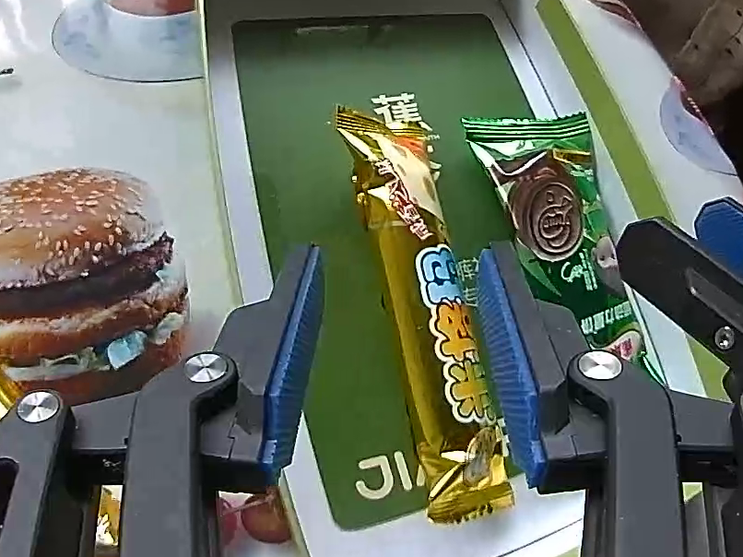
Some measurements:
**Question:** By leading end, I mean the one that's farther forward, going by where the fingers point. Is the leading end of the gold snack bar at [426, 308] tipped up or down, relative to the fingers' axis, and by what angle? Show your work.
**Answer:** Ends: upper [375, 98]; lower [477, 515]
Axis, lower to upper (right, down, forward): [-0.19, -0.94, 0.27]
Fingers: [0.03, -0.53, 0.85]
Result: Up by 43 degrees.

